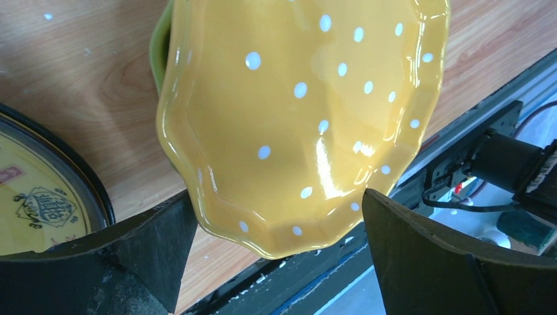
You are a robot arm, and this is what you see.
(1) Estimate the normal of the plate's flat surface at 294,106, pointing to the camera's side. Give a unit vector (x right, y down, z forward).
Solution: [0.56, 0.34, -0.75]
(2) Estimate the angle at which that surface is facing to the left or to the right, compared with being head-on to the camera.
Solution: to the right by 38°
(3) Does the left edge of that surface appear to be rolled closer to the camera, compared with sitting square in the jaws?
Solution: yes
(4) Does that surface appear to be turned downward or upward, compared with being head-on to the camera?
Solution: downward
